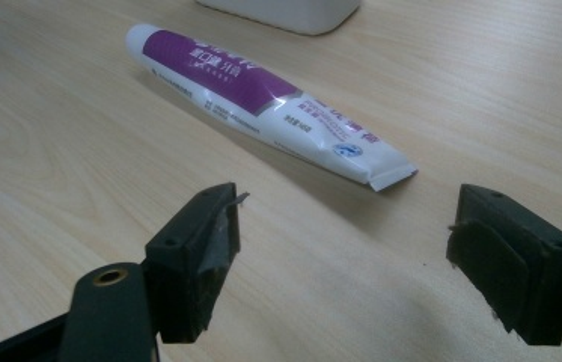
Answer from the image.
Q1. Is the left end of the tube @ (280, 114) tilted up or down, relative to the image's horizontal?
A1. Up.

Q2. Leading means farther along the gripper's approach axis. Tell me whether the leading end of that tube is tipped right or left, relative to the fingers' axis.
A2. Left.

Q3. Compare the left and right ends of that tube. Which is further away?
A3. Left.

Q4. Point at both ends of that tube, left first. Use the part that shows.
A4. (127, 33) and (410, 183)

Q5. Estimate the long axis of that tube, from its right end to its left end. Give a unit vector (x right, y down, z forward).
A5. x=-0.74, y=-0.47, z=0.48

